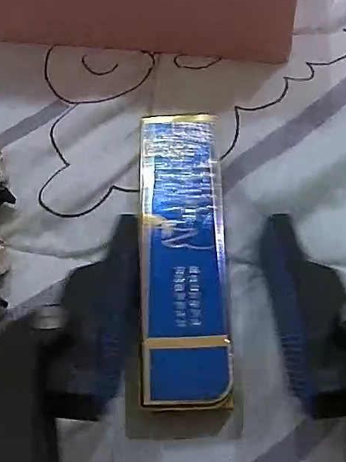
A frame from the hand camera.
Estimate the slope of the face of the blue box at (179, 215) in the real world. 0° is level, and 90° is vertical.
3°.
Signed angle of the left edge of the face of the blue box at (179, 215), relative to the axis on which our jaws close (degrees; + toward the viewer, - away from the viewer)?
0
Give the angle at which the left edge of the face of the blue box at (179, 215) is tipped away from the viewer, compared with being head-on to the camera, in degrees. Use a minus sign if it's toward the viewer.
2
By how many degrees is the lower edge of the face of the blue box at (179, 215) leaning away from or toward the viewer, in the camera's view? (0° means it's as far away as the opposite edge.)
Toward by 30°.
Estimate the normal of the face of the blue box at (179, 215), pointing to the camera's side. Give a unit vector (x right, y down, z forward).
x=-0.04, y=-0.47, z=-0.88
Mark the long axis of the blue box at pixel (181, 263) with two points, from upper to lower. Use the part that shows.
(173, 115) and (191, 408)
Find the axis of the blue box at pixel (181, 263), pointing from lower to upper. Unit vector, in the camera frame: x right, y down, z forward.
x=-0.04, y=-0.89, z=0.45
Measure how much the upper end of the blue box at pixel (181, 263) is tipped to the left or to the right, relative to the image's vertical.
Left by 3°.
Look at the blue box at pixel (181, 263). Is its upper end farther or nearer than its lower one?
Farther.
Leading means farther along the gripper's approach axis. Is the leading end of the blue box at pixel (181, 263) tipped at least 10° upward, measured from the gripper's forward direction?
Yes.
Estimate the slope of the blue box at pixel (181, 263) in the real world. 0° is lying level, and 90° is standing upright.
0°.
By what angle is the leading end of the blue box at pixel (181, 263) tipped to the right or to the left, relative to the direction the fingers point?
Left by 5°.
